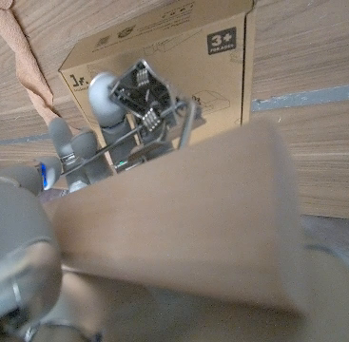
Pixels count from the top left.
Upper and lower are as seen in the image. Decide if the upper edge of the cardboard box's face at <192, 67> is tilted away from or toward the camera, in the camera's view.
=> Toward the camera
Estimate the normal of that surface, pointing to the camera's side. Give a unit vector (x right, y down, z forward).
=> x=-0.18, y=0.79, z=-0.59
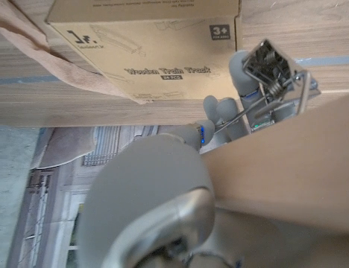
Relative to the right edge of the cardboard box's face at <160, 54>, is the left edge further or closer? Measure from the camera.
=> Further
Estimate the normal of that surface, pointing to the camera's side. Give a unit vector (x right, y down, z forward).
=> x=-0.13, y=0.93, z=-0.33
